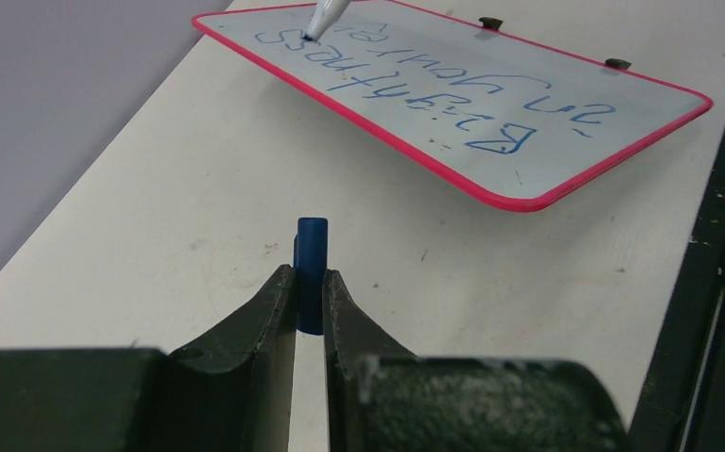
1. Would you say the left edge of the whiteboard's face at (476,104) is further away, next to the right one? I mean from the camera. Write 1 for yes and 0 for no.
0
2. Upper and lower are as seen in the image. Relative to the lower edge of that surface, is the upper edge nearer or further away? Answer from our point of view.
Further away.
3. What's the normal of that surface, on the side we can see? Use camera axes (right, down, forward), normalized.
(0.12, -0.77, -0.63)
